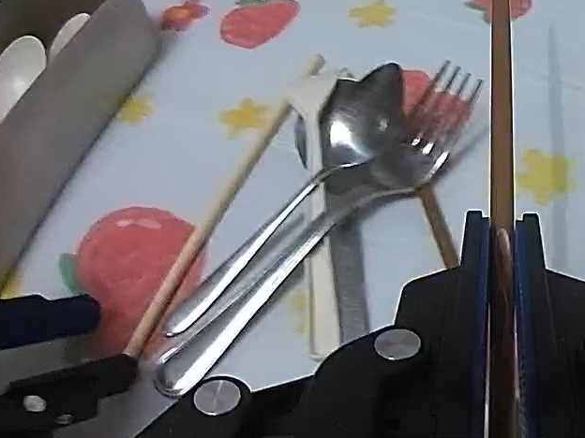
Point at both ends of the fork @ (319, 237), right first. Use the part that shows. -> (487, 86) and (155, 387)
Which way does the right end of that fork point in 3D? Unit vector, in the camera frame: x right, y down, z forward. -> [0.75, -0.66, 0.01]
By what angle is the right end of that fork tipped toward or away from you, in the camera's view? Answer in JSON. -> {"direction": "away", "degrees": 1}
